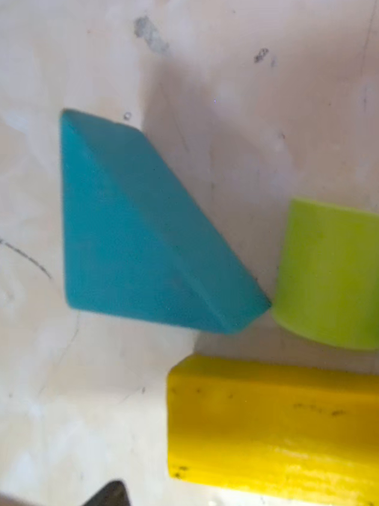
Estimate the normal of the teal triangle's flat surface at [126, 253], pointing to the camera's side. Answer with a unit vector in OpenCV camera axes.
x=-0.44, y=0.10, z=-0.89
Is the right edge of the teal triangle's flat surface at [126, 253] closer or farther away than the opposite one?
Closer.
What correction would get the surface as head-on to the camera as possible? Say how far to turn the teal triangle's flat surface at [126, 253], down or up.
Turn it 7° up.
